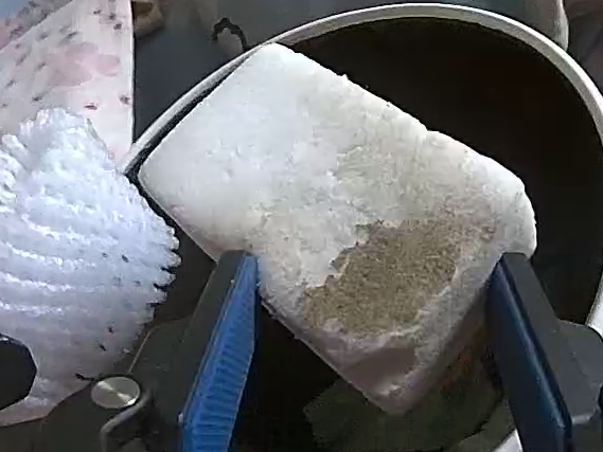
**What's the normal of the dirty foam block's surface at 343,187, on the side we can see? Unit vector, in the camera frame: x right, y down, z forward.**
(-0.37, -0.46, -0.81)

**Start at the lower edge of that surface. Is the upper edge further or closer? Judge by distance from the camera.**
further

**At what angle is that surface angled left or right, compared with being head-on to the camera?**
left by 22 degrees

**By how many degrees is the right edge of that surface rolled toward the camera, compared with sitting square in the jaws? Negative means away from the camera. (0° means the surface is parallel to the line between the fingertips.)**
17

